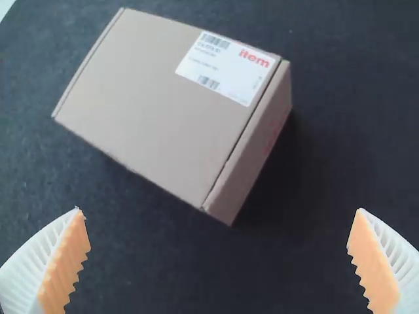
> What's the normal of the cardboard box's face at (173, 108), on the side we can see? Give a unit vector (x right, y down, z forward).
x=-0.24, y=-0.27, z=-0.93
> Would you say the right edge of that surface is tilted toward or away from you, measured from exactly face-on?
toward
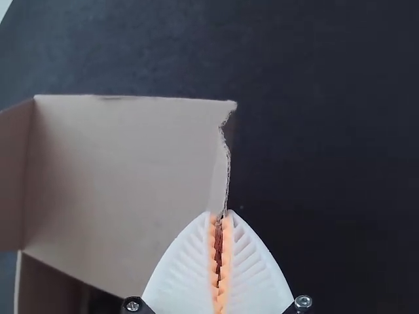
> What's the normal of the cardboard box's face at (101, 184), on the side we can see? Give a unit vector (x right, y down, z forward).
x=-0.35, y=-0.09, z=-0.93
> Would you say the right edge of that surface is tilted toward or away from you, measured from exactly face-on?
toward
